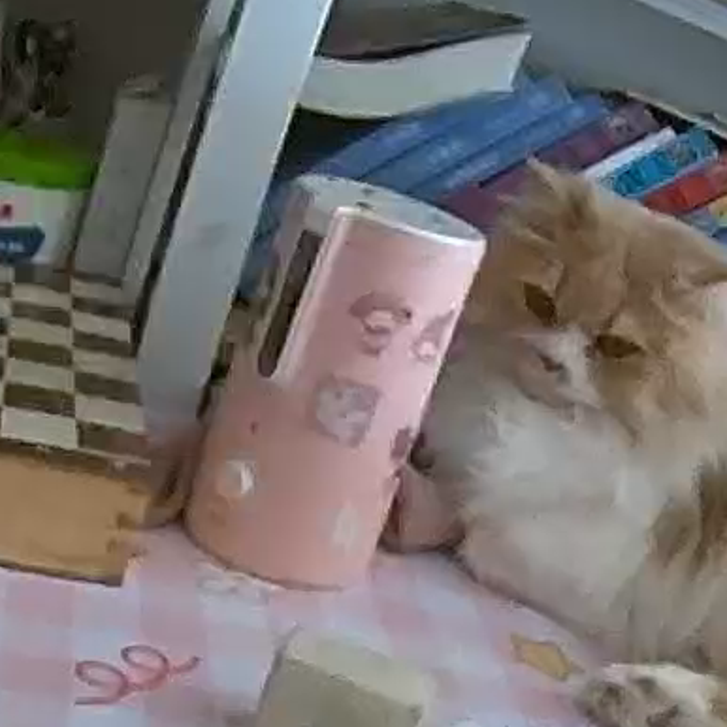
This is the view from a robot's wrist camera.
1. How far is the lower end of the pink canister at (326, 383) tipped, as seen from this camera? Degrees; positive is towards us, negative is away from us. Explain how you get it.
Ends: lower (265, 577); upper (391, 191)
Axis, upper to lower (right, down, forward): (-0.30, 0.92, 0.27)
Result: -17
